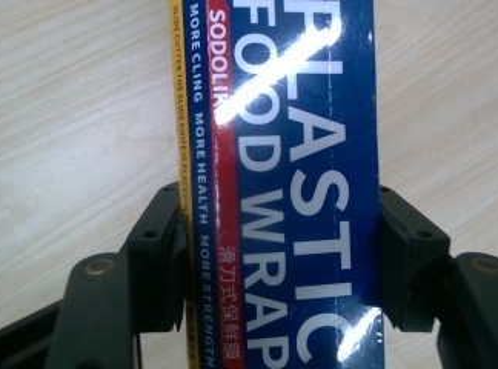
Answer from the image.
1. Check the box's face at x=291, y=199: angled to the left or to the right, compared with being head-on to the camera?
Right.
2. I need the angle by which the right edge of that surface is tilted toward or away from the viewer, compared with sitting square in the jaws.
10 degrees away.
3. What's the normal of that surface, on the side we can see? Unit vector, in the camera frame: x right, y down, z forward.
[0.19, -0.02, -0.98]
